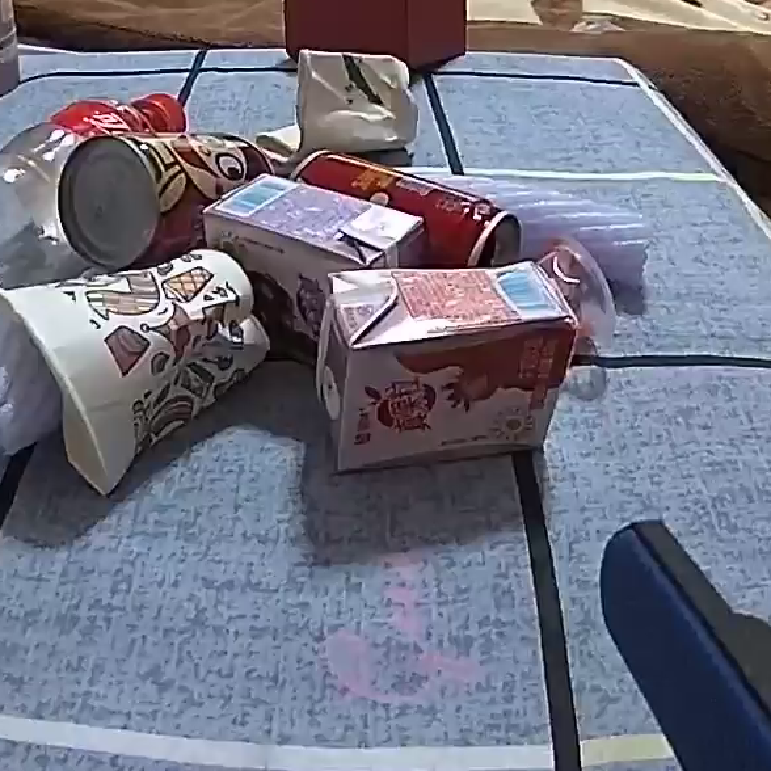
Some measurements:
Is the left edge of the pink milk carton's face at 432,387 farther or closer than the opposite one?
Closer.
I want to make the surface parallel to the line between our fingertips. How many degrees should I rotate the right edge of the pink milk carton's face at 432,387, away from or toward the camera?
Turn it toward the camera by 10°.
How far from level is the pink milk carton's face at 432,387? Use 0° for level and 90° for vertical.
90°.
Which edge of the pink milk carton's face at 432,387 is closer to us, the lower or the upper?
The upper edge.
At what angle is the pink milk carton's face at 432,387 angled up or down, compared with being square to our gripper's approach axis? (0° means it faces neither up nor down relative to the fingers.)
Down by 19°.
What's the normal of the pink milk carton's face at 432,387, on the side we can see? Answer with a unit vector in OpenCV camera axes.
[0.30, 0.64, -0.71]
